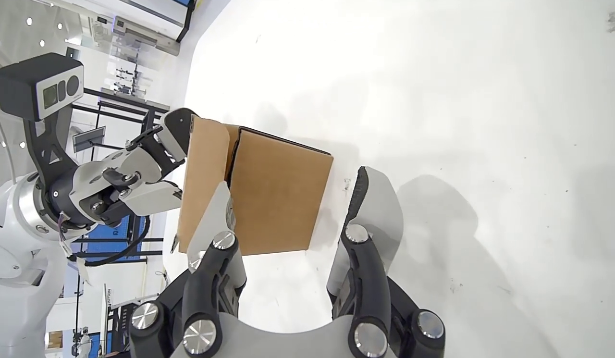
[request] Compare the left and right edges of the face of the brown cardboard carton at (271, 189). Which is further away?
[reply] The right edge.
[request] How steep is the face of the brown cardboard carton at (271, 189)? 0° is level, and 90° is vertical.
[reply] 88 degrees.
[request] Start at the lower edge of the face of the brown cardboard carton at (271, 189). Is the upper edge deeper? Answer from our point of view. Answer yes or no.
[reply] No.
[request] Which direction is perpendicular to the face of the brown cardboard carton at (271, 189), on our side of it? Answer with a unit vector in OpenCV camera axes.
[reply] (0.65, 0.29, -0.70)
